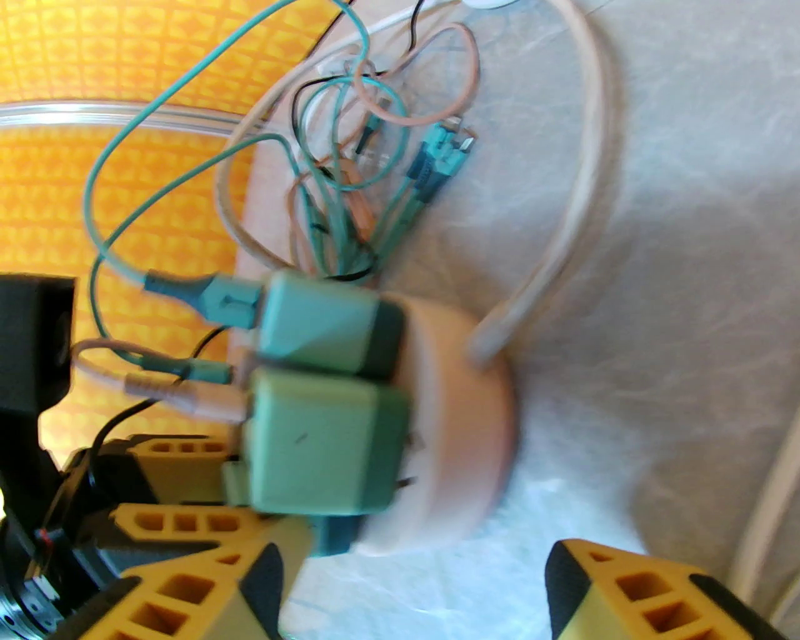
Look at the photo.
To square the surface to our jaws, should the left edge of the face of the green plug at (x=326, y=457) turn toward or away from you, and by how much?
Turn it 23° away from me

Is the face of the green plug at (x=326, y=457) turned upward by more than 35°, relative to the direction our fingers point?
No

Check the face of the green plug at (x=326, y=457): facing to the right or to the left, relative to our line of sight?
To the right

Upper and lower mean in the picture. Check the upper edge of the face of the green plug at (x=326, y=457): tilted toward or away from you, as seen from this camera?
Toward me

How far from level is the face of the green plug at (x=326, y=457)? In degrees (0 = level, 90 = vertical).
81°

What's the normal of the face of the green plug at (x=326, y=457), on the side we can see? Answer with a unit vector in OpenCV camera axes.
[0.39, 0.08, -0.92]

